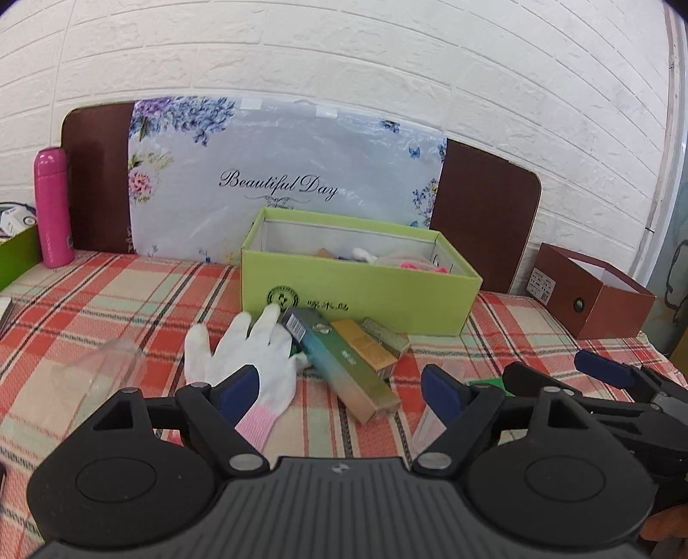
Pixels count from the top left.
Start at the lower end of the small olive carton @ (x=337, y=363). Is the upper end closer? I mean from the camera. No.
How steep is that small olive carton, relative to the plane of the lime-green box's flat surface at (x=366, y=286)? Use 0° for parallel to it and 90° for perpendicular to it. 59 degrees.
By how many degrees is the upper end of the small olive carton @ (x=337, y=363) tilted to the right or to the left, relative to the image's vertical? 39 degrees left.
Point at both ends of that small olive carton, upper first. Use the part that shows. (x=291, y=306) and (x=385, y=420)
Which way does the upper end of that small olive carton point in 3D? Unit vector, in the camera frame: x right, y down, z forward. x=-0.57, y=-0.54, z=0.63
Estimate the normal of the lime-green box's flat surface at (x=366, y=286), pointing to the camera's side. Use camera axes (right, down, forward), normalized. x=0.08, y=0.51, z=-0.86
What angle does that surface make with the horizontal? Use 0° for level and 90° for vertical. 88 degrees.
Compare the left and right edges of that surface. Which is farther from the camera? Right.
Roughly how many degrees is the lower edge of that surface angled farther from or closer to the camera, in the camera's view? 32 degrees farther.
